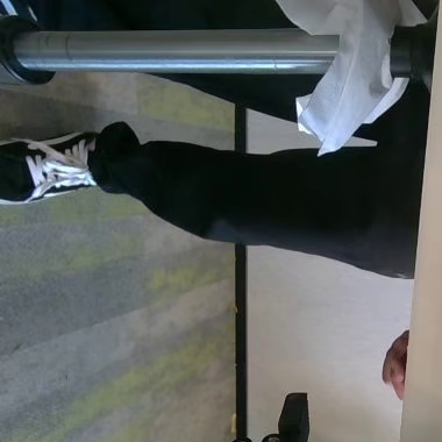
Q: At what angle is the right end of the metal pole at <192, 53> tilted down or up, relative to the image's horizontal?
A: down by 1°
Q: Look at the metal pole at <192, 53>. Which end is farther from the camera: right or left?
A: the left end
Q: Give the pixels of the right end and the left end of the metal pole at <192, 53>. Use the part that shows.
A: <338, 54> and <13, 50>
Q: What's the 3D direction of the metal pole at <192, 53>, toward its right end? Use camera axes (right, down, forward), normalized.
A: (0.83, 0.08, -0.55)
